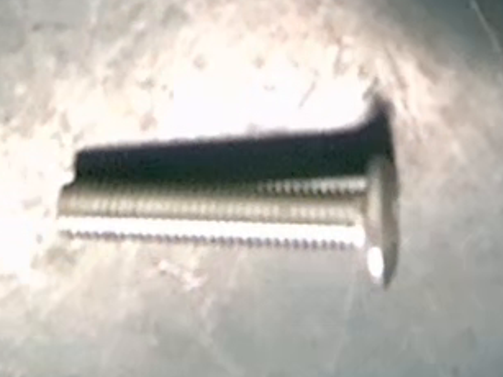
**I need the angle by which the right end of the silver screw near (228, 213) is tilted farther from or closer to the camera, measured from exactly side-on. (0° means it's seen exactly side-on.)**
1 degree closer

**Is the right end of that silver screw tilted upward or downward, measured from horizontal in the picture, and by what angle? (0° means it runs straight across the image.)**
0 degrees

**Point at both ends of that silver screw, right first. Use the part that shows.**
(397, 214) and (56, 212)

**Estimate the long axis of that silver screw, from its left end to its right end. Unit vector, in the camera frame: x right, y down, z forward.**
(1.00, 0.01, 0.00)

